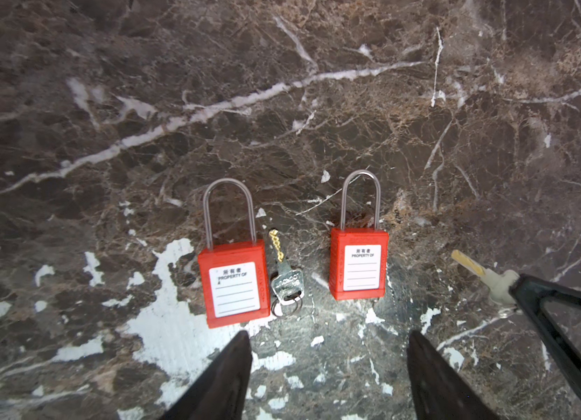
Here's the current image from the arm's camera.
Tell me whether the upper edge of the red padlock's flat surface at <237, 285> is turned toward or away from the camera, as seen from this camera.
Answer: Toward.
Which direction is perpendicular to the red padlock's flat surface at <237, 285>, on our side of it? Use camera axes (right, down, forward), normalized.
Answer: (0.09, 0.10, -0.99)
